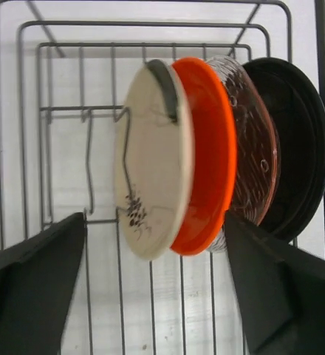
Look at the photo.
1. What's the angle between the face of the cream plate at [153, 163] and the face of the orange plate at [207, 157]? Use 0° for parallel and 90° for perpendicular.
2 deg
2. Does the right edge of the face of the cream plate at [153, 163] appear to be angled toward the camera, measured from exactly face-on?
Yes
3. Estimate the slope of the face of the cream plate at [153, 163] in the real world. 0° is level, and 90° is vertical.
63 deg
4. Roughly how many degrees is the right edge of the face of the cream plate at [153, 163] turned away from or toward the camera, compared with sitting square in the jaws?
Toward by 58 deg
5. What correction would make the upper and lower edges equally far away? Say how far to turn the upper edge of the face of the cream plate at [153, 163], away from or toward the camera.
Turn it toward the camera by 3 deg
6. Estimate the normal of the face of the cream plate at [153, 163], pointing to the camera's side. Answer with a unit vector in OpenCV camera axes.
x=-0.85, y=-0.01, z=-0.52
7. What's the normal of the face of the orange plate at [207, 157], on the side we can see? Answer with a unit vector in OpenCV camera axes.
x=-0.87, y=-0.01, z=-0.49
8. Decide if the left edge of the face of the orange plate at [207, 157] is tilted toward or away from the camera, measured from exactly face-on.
Away
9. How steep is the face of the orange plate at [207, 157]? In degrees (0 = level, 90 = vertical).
65 deg
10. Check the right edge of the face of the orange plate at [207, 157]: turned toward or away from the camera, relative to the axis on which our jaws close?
Toward
